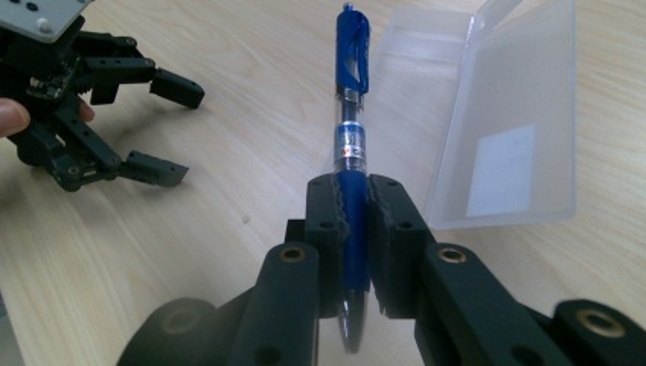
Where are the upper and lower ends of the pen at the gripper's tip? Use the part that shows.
(349, 3) and (357, 353)
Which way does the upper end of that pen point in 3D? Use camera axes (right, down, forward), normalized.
x=0.01, y=-0.92, z=0.39
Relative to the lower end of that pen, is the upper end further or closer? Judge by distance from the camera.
Further
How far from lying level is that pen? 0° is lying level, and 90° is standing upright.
9 deg
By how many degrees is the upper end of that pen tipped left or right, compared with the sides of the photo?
1 deg left
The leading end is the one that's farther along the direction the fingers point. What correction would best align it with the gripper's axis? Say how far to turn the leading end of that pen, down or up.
Turn it 50 deg down
